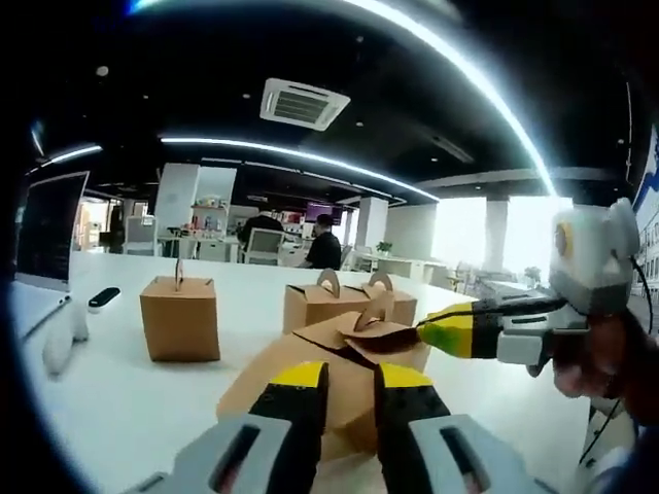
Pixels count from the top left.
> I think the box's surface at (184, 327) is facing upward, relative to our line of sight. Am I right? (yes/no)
No
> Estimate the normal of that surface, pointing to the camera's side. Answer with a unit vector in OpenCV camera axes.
x=0.51, y=0.12, z=-0.85
